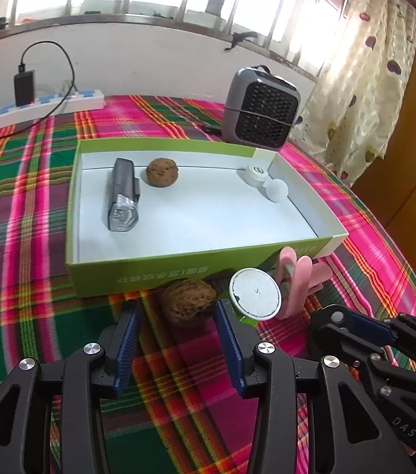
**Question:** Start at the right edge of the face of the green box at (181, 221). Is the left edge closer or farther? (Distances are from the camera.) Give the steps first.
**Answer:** Normal (right, down, forward): x=0.30, y=-0.64, z=-0.71
Result: closer

